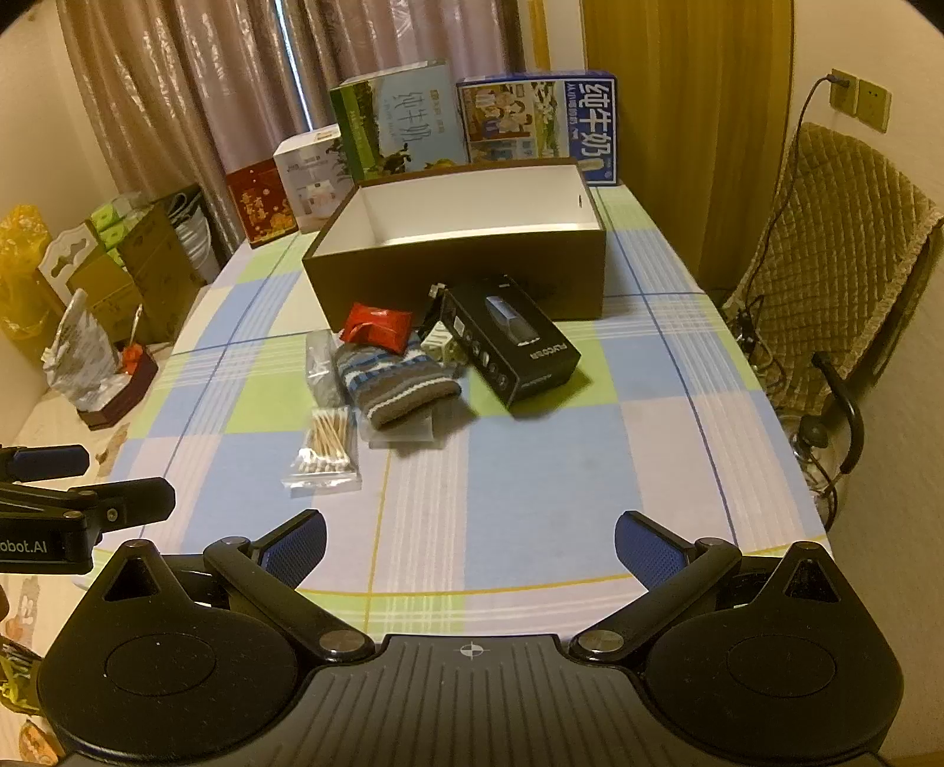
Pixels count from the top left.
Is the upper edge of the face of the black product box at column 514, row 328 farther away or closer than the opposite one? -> farther away
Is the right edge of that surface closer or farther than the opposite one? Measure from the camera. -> farther
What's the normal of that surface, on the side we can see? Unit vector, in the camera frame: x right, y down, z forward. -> (0.18, -0.61, -0.77)
